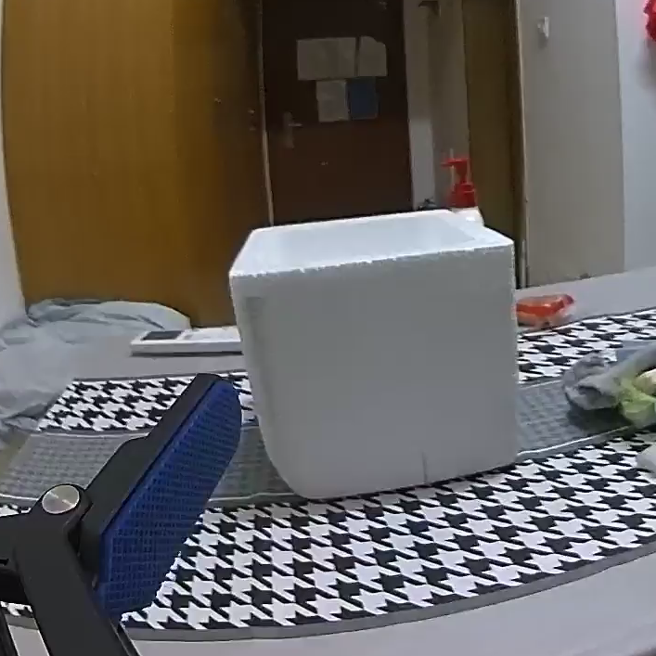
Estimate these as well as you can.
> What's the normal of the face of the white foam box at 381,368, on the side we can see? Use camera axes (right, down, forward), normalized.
[0.02, 0.30, -0.95]
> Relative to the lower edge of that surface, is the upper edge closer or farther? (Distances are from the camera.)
closer
